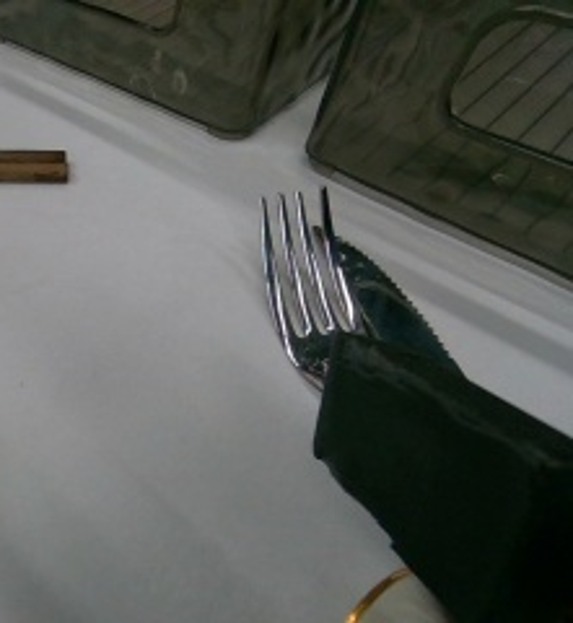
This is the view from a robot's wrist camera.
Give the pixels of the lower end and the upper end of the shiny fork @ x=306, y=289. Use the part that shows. x=321, y=388 and x=290, y=192
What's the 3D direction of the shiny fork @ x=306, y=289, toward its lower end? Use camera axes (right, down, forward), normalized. (0.09, 0.78, -0.62)
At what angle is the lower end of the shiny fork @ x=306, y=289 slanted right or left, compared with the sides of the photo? 9° right
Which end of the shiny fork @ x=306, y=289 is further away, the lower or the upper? upper
